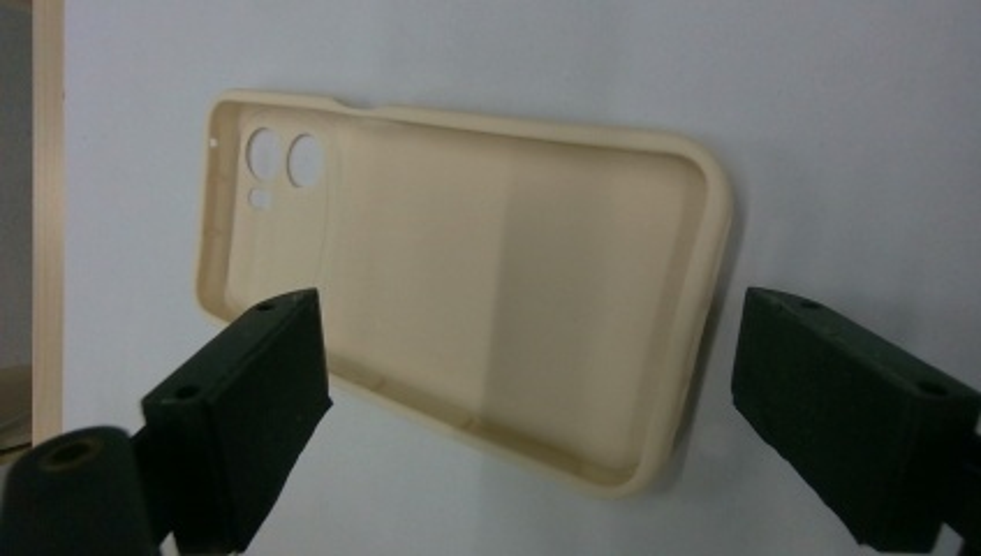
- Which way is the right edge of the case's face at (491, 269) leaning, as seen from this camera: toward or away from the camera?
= Toward the camera
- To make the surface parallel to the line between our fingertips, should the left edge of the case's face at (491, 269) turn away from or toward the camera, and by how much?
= Turn it toward the camera by 28 degrees
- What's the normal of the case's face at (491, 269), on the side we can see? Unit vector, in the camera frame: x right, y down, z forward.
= (-0.47, 0.03, -0.88)
